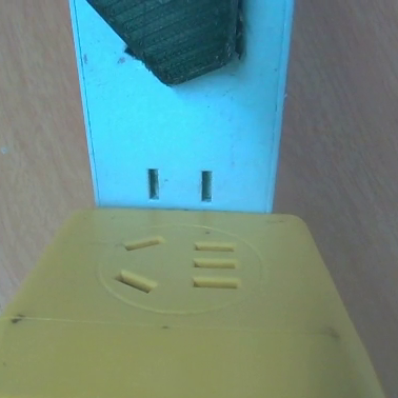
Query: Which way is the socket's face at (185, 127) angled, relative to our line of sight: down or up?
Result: Down.
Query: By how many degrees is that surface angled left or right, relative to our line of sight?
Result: 4° left.
